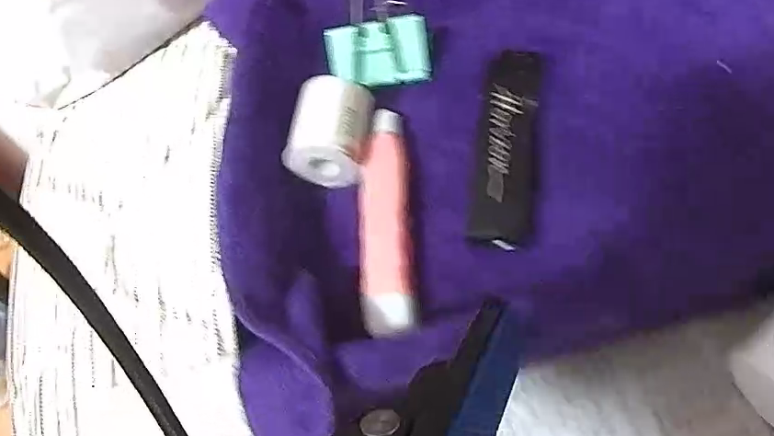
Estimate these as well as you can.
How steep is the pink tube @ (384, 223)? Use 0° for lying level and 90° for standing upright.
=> 3 degrees
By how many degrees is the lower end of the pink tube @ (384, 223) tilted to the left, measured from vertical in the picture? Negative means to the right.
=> -1
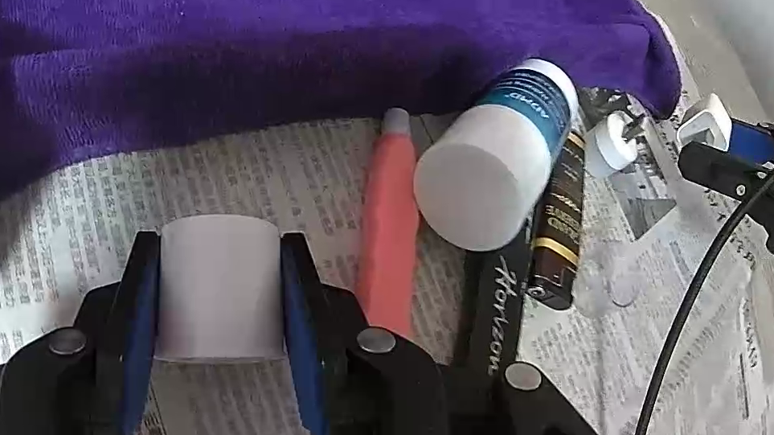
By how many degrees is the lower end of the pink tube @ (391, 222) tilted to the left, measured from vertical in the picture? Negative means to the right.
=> 3
